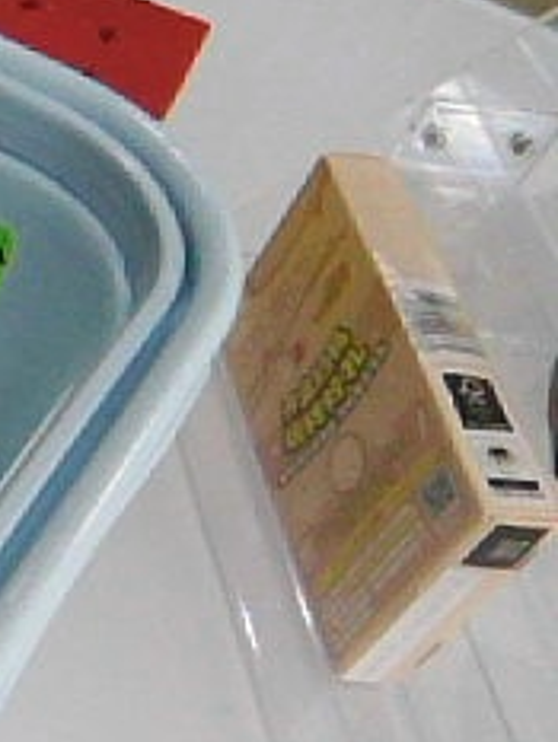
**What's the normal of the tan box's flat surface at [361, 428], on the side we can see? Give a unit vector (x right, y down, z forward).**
(-0.86, -0.11, -0.50)

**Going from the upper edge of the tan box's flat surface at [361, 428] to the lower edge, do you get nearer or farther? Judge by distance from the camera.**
Nearer.

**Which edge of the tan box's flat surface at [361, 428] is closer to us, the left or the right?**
The right edge.

